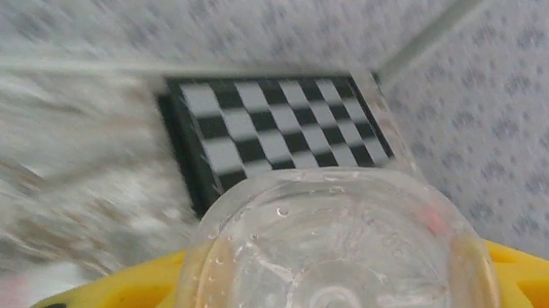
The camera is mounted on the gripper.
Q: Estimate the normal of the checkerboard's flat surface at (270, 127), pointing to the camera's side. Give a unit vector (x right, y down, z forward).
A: x=0.49, y=-0.45, z=-0.74
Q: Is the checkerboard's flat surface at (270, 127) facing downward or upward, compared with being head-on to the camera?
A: up
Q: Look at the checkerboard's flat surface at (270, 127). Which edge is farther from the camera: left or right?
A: right
